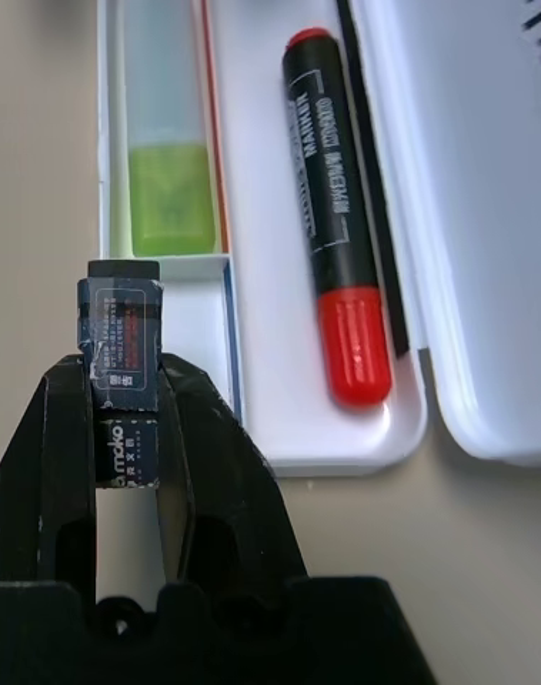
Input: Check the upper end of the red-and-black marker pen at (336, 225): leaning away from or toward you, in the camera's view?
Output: away
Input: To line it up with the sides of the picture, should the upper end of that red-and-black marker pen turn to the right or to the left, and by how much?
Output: turn it right by 9°
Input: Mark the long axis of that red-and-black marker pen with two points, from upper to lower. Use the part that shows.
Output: (305, 29) and (364, 407)
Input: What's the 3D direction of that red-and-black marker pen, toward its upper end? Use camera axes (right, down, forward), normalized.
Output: x=-0.10, y=-0.97, z=0.23
